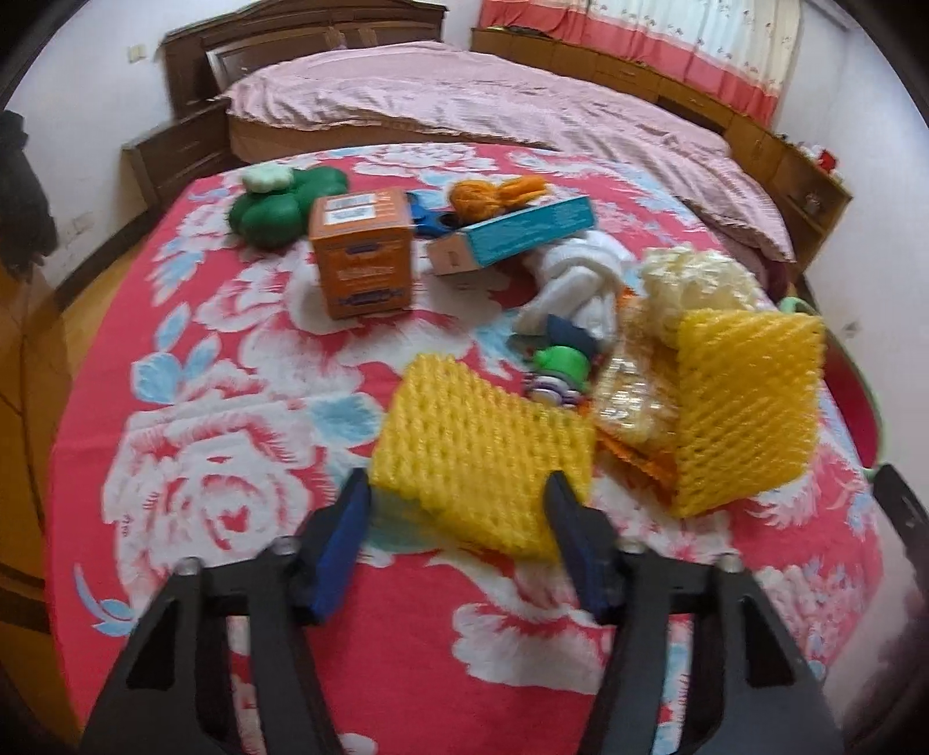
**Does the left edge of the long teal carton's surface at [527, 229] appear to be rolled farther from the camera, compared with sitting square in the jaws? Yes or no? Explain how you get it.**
Normal (right, down, forward): (0.45, 0.16, -0.88)
Line between the fingertips: (1.00, 0.01, 0.03)
Result: no

